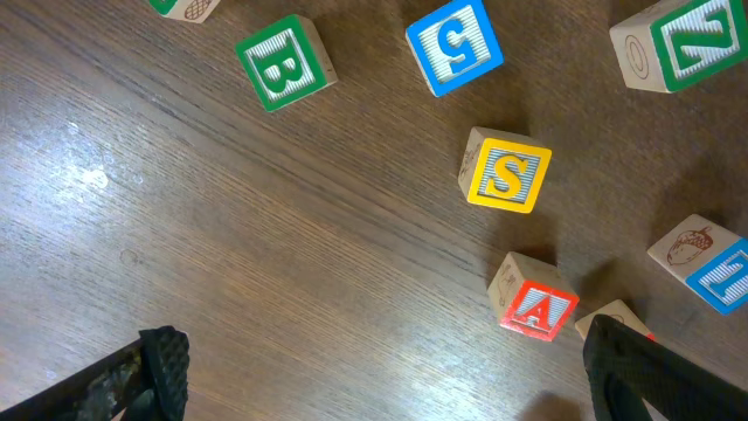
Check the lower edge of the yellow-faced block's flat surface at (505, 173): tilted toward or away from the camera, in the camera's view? away from the camera
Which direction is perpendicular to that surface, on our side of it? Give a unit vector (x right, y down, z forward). x=-0.07, y=0.37, z=-0.92
